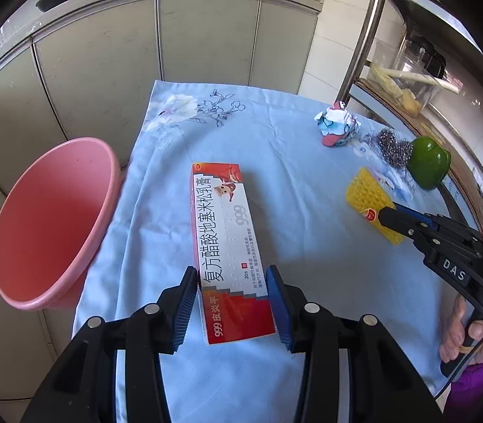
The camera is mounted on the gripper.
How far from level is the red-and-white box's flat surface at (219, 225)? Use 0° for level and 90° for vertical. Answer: 3 deg
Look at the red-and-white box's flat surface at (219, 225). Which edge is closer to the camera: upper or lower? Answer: The lower edge
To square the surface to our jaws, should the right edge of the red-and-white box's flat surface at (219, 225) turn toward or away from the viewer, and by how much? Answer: Turn it toward the viewer by 6 deg
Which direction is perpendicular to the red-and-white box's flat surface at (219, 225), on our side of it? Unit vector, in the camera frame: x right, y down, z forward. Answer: x=0.16, y=-0.57, z=-0.81
